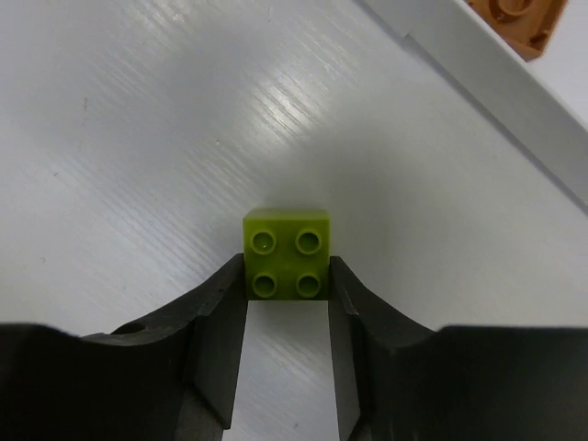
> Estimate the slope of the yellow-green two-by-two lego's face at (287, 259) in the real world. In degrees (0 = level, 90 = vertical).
0°
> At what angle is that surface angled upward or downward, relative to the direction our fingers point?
upward by 40°
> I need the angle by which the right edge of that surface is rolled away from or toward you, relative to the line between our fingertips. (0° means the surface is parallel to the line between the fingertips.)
0°
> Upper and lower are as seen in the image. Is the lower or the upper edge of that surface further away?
the lower edge
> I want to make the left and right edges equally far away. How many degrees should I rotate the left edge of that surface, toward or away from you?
turn it toward me by 3°
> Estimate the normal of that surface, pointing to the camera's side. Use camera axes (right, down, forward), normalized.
(-0.03, 0.18, -0.98)
